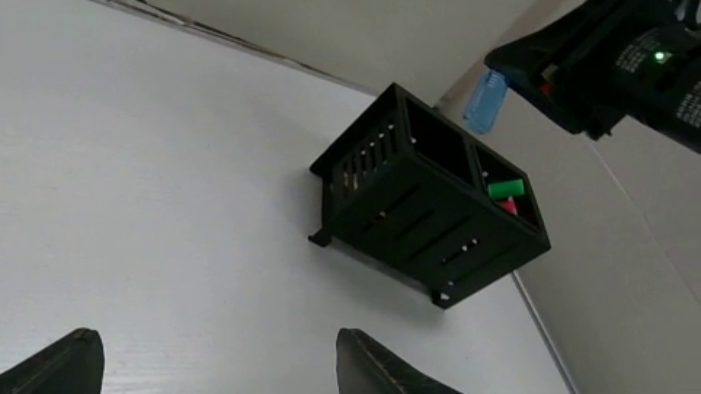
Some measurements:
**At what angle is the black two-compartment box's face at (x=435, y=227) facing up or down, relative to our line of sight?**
48° down.

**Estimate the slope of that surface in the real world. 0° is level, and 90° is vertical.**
88°.

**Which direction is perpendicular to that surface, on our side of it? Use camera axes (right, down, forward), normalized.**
(0.00, 0.70, -0.71)

